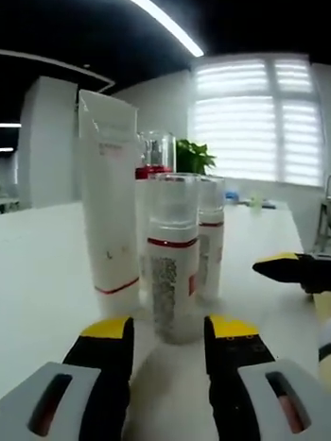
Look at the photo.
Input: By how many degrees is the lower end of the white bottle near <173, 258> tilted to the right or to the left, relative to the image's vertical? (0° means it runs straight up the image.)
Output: Left by 1 degree
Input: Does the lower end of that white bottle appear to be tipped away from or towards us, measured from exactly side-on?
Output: Away
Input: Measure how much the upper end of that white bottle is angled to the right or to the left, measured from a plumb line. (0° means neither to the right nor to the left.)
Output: Left by 1 degree
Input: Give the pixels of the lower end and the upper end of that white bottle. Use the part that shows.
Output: <172, 342> and <174, 174>
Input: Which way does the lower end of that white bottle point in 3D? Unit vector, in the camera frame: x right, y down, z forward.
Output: (0.00, 0.99, 0.16)
